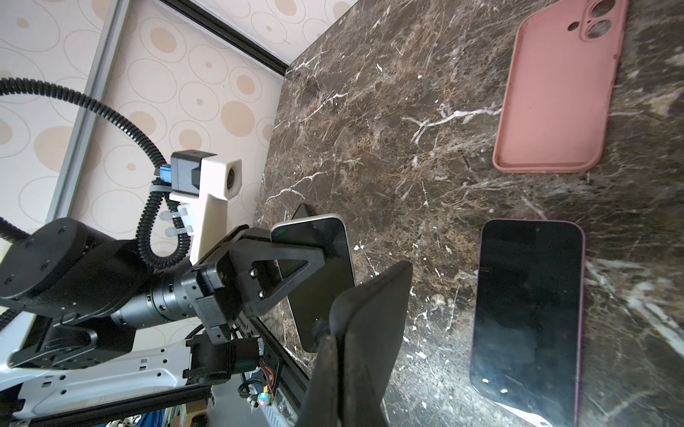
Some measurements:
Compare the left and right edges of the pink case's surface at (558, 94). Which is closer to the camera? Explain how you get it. Normal (right, down, forward): x=-0.76, y=-0.20, z=-0.61
Result: The right edge
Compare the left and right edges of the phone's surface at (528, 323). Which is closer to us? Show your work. Normal (right, down, forward): x=-0.77, y=-0.17, z=-0.62
Result: The right edge
